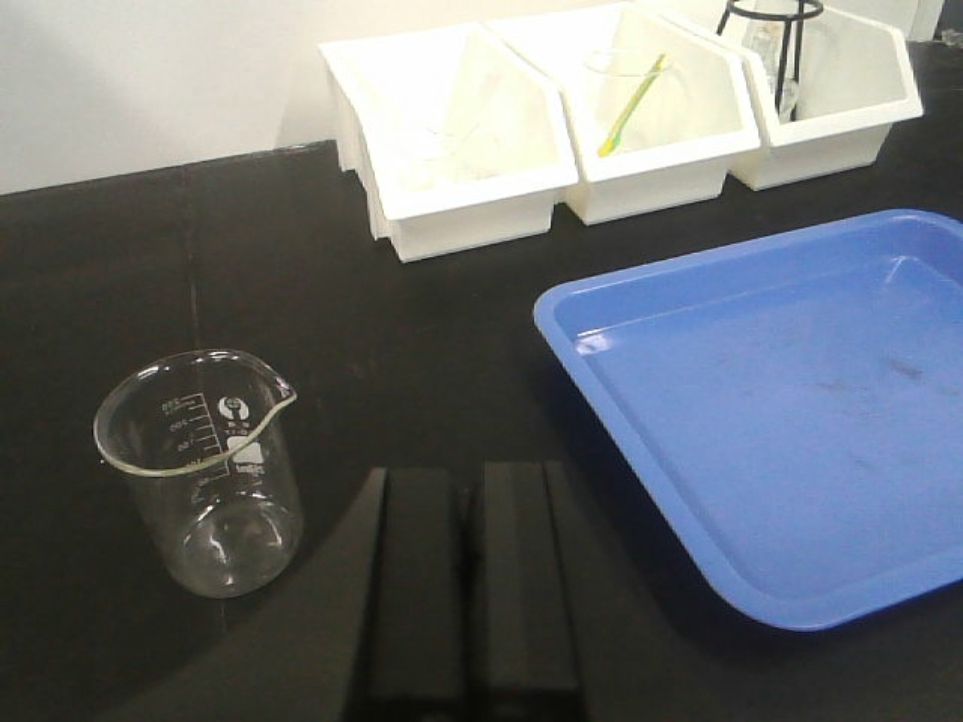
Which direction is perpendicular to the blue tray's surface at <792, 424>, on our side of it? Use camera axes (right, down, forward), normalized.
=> (-0.03, -0.76, -0.65)
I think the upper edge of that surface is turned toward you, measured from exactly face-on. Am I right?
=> Nope
